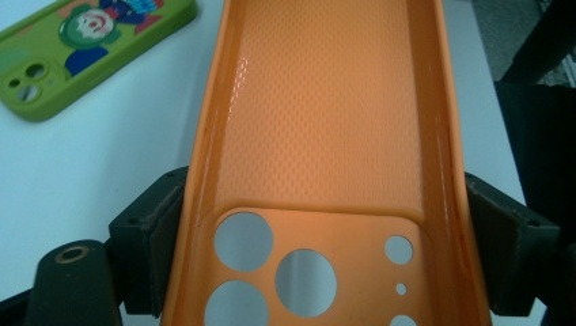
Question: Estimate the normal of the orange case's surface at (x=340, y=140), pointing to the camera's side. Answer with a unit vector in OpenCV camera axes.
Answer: x=-0.03, y=-0.35, z=-0.94

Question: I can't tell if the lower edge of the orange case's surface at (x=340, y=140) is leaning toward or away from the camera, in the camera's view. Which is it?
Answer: toward

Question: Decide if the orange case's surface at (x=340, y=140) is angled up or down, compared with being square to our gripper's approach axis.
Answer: up

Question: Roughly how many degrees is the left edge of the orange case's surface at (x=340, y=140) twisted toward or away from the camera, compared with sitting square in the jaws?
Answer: 2° away

